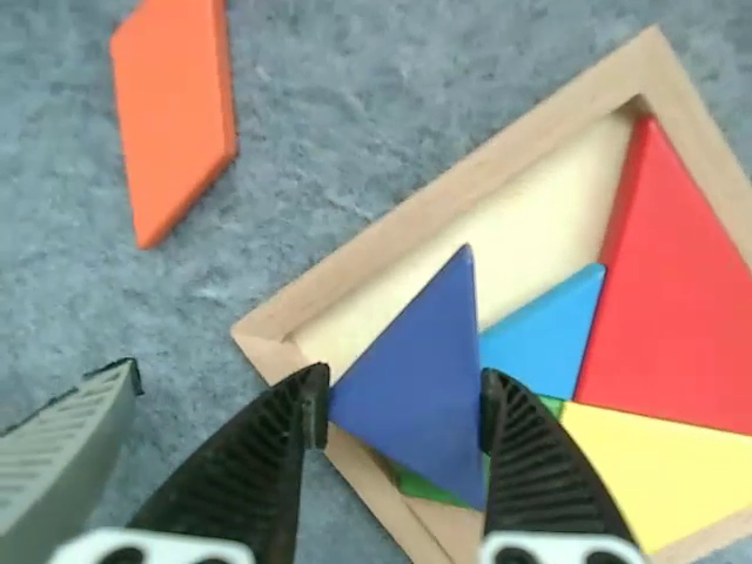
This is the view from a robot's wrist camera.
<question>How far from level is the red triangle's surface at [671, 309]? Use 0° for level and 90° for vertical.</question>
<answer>1°</answer>
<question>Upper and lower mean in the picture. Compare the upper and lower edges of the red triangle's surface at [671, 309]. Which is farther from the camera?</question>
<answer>lower</answer>
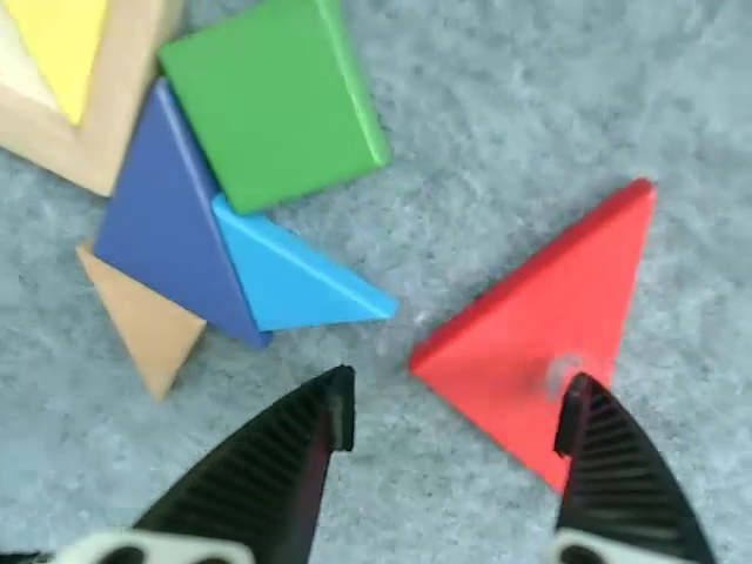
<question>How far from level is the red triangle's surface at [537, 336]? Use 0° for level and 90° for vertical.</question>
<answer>3°</answer>
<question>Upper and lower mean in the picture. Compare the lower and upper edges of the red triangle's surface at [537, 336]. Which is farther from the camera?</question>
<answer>lower</answer>
